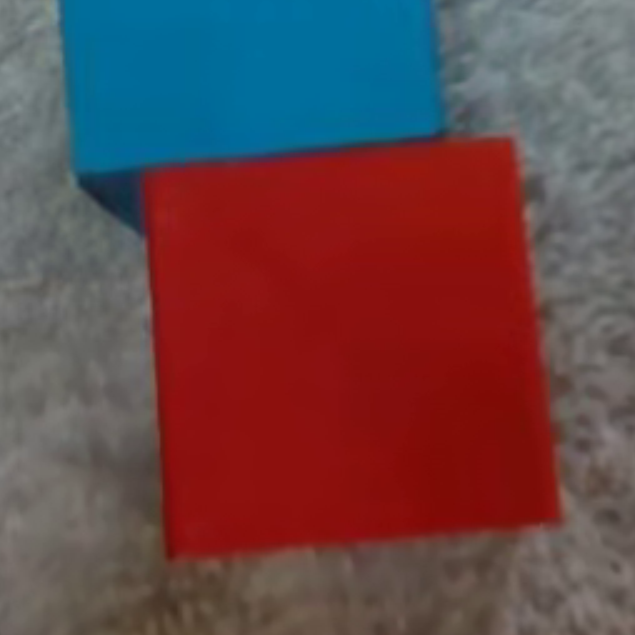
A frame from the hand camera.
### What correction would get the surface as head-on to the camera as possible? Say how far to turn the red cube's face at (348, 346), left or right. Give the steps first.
Normal (right, down, forward): (-0.04, -0.14, -0.99)
Result: turn it right by 1°

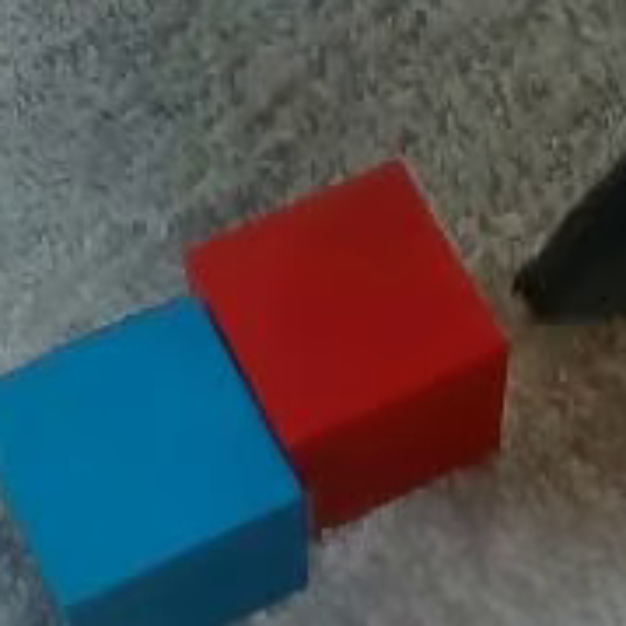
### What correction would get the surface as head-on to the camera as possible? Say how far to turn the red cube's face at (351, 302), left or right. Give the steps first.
Normal (right, down, forward): (-0.05, -0.46, -0.89)
Result: turn it right by 2°

